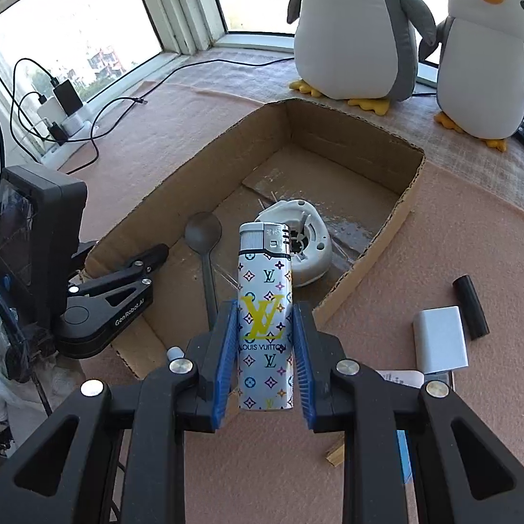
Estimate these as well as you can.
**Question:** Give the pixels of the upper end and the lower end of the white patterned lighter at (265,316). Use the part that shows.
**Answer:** (265,221) and (264,410)

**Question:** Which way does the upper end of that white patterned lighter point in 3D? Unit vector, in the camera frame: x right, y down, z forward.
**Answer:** x=0.01, y=-0.98, z=0.20

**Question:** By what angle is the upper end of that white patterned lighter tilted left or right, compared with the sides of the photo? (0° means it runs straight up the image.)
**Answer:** 0 degrees

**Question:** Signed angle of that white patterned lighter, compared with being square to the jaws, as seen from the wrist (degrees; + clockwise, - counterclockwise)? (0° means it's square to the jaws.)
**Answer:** 0

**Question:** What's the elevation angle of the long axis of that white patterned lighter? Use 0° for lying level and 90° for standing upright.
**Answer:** 17 degrees

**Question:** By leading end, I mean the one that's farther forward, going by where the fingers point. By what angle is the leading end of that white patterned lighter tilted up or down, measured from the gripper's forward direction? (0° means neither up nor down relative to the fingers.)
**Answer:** Up by 58 degrees

